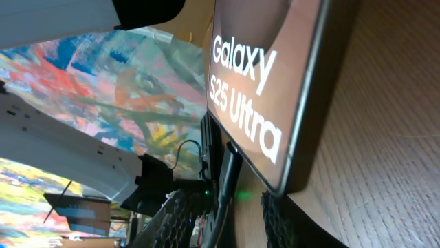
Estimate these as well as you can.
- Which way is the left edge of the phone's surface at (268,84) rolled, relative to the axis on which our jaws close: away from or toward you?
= away
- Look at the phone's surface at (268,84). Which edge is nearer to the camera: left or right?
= the right edge
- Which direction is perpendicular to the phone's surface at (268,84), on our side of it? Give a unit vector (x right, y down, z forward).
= x=-0.94, y=0.02, z=-0.34
